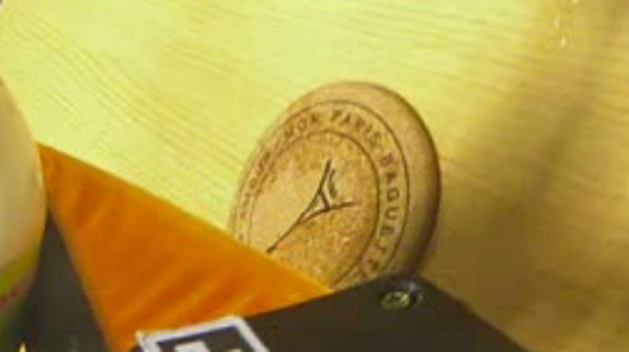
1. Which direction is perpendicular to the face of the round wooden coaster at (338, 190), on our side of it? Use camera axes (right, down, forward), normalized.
[-0.70, 0.02, -0.72]
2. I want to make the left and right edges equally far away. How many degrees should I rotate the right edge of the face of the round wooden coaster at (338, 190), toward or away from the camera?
Turn it 43 deg away from the camera.
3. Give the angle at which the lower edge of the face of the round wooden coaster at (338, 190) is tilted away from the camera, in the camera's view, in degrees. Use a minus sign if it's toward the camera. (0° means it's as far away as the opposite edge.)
3
